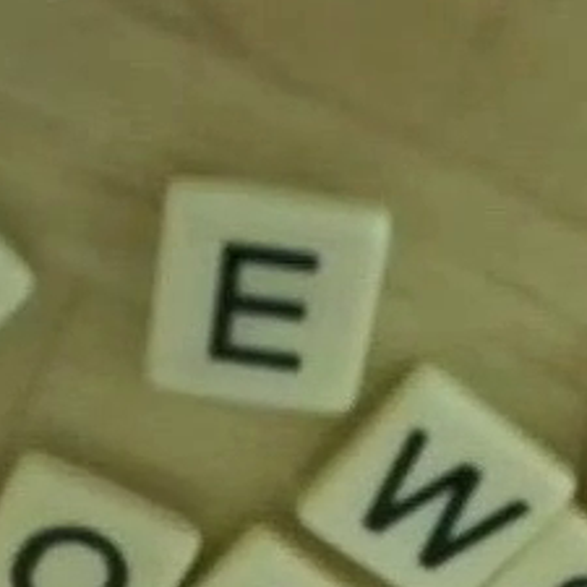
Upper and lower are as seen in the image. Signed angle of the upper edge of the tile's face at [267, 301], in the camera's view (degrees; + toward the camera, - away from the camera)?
26
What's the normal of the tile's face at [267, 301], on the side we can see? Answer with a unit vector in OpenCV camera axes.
x=0.00, y=0.43, z=-0.90
